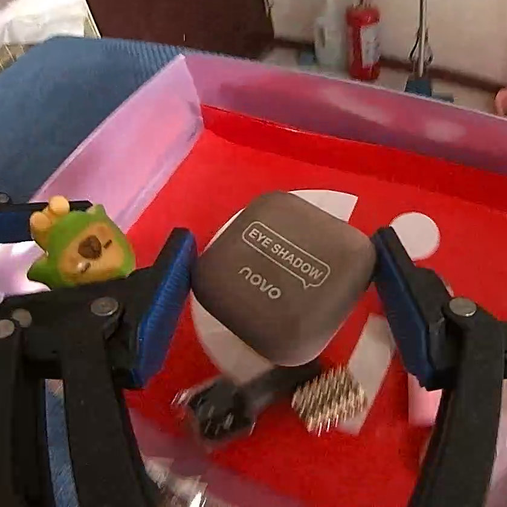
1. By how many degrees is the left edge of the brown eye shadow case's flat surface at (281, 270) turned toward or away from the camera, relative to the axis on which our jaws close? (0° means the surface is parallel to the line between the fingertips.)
Away from the camera by 8°
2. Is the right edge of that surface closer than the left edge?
Yes
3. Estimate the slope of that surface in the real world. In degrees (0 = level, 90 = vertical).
7°
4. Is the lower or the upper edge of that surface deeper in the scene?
The upper edge
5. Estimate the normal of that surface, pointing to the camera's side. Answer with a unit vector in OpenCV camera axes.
(-0.20, -0.33, -0.92)
